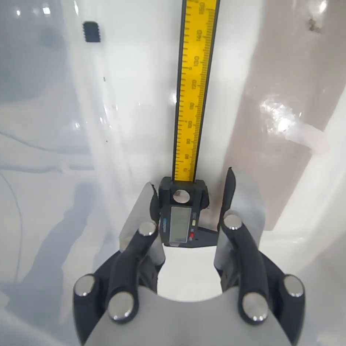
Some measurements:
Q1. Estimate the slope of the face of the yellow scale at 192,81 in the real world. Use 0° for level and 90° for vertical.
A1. 2 degrees.

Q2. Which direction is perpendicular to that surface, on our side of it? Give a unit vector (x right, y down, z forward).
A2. [-0.08, 0.54, -0.84]

